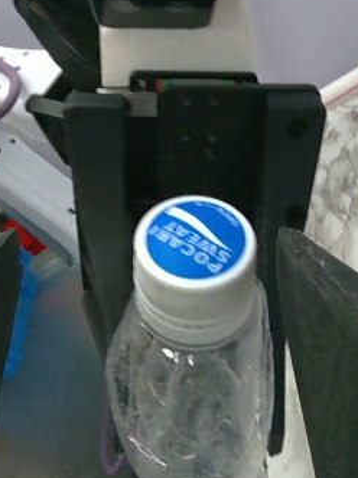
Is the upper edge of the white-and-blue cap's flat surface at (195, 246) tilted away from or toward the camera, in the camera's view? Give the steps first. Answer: Normal (right, down, forward): [-0.03, -0.63, -0.77]
Result: Away from the camera
